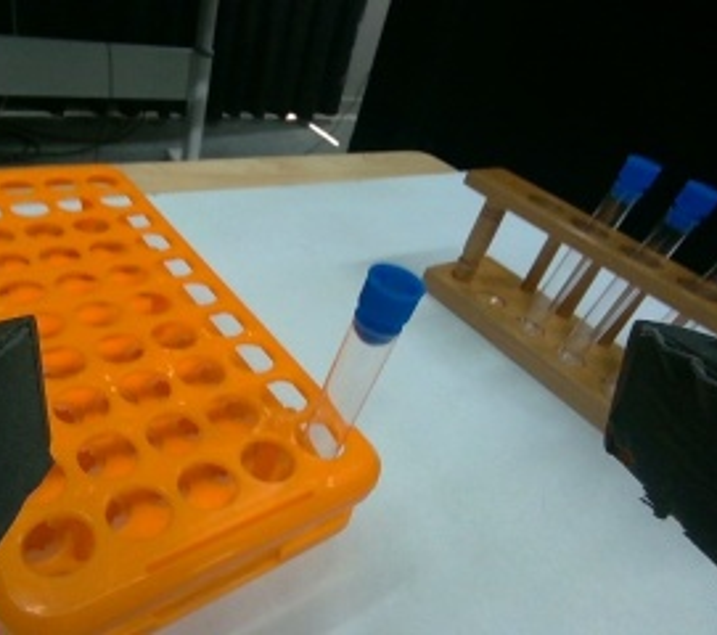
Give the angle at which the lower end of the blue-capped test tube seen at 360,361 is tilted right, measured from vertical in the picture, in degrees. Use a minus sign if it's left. -26
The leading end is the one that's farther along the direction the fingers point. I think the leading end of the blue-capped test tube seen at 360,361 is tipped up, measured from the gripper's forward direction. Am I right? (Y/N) N
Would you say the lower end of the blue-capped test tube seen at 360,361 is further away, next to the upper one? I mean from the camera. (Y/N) Y
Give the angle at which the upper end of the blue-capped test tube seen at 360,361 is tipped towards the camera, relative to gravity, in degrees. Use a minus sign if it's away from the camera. 1
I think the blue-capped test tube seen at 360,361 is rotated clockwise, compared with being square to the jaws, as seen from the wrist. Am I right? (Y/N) Y
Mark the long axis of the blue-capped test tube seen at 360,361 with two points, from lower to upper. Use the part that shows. 316,453 and 404,268
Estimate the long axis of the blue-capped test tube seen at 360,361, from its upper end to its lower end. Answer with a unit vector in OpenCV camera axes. [-0.33, 0.75, 0.57]
